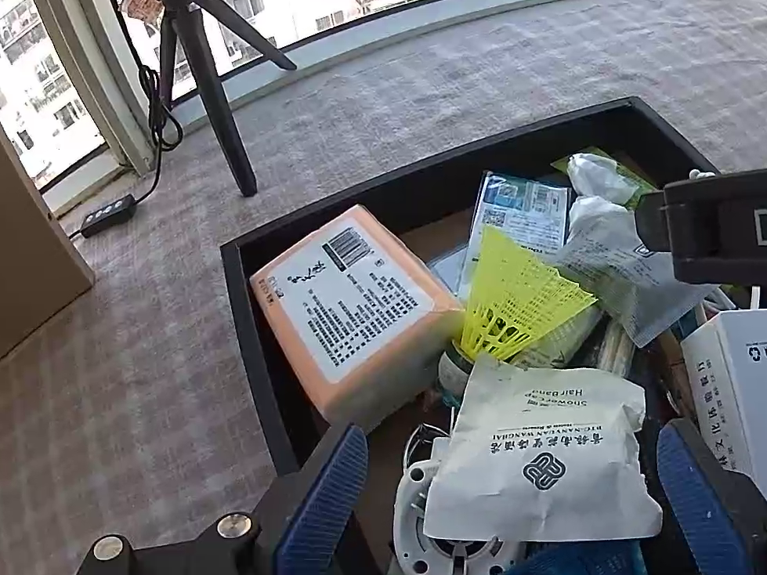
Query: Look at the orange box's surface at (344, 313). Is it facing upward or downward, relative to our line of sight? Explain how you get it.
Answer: Normal (right, down, forward): x=-0.31, y=-0.56, z=-0.77
Result: Upward
